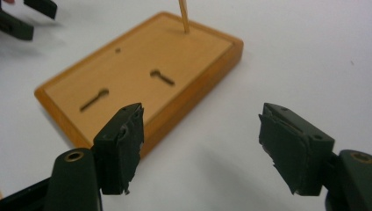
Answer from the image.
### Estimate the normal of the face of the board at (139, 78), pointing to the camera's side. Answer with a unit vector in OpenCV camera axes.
(-0.08, -0.59, -0.80)

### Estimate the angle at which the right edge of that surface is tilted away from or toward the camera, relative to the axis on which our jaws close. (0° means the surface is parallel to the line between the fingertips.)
5 deg toward

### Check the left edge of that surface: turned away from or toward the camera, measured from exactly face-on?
away

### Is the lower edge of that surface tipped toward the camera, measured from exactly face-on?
yes

